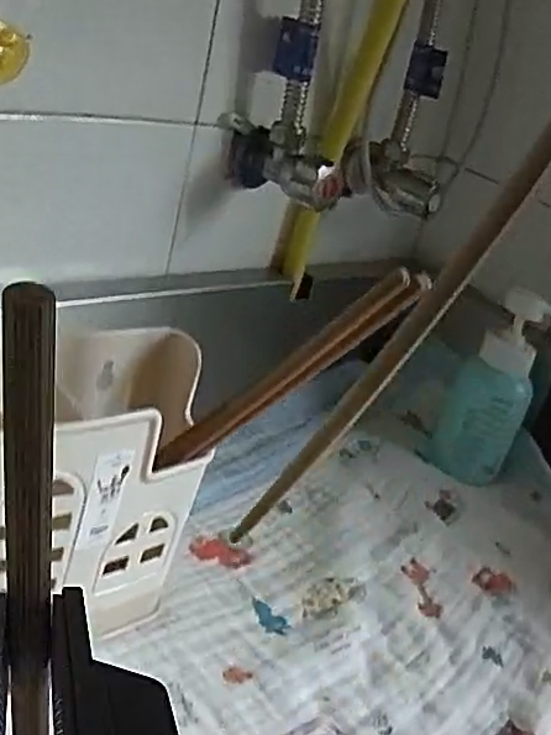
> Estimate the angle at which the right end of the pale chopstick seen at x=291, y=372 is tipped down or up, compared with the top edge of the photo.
Up by 37 degrees.
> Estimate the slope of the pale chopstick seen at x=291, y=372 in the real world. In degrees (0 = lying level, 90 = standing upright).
58 degrees.
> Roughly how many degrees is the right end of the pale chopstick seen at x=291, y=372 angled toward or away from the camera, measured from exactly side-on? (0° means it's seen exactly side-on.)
Toward by 25 degrees.
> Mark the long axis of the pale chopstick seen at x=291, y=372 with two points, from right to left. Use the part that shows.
x=422, y=273 and x=157, y=470
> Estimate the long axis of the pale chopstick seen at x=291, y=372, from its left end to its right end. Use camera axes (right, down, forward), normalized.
[0.73, -0.54, -0.42]
